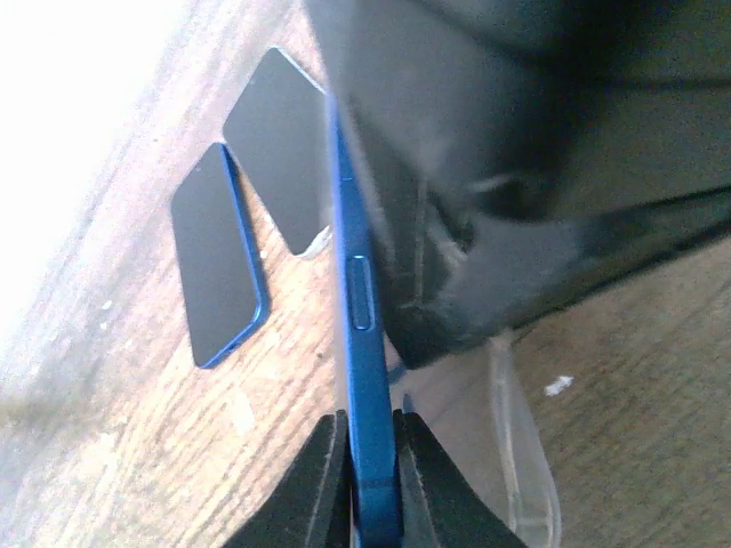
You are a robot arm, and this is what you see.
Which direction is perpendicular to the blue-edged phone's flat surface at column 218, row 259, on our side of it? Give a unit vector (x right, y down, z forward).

x=-0.64, y=-0.20, z=-0.74

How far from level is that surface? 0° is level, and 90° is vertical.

1°.

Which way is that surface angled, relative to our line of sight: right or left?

Left.

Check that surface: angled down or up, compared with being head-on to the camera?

Up.

